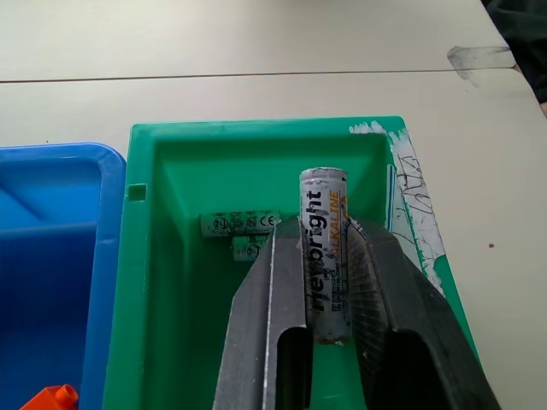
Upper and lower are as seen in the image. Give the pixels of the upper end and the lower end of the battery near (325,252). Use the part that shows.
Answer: (321,167) and (328,342)
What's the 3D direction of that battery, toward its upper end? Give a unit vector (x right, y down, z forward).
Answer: [0.01, -0.95, 0.31]
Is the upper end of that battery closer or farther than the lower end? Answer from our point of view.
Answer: farther
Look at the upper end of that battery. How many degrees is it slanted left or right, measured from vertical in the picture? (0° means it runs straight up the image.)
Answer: 2° left
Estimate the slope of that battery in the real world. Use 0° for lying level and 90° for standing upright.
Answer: 8°
